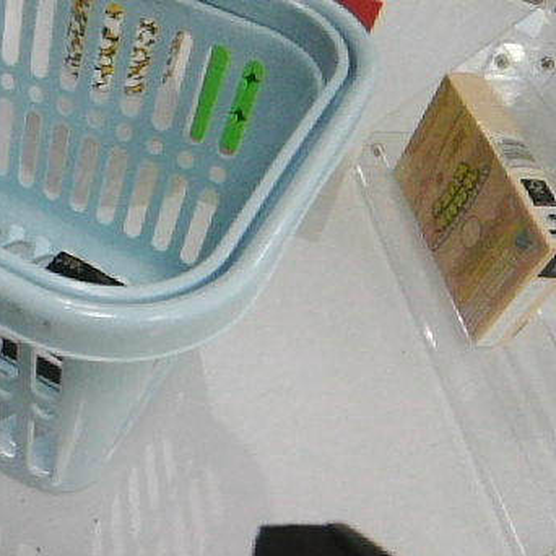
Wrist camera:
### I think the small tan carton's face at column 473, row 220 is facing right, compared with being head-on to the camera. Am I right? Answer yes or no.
no

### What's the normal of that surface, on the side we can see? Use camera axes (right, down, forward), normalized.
x=-0.92, y=-0.04, z=-0.39

